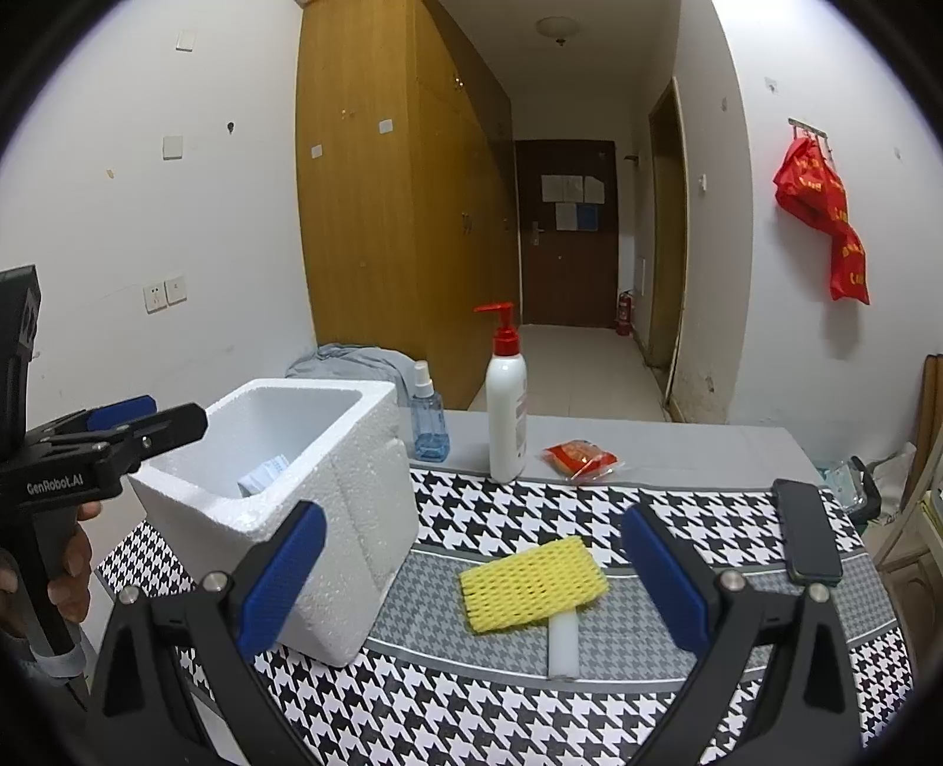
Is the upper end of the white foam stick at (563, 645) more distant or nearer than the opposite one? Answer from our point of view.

more distant

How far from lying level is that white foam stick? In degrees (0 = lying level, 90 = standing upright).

3°

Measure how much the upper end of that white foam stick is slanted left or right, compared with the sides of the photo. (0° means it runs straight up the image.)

left by 1°

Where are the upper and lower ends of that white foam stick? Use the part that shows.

(562, 610) and (564, 679)

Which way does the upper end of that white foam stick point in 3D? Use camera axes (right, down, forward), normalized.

(0.11, -0.45, 0.88)

